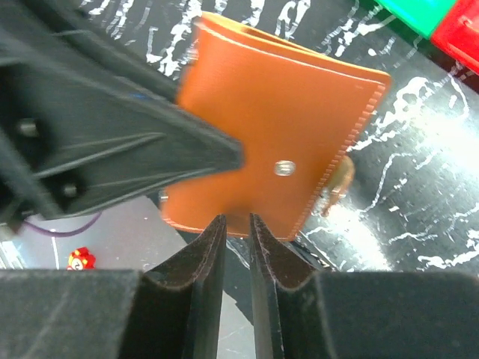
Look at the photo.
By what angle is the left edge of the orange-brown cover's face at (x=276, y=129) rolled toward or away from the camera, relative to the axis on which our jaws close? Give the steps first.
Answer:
Normal (right, down, forward): [0.07, 0.66, -0.75]
Line between the fingertips: [1.00, 0.00, 0.00]
Result: toward by 4 deg
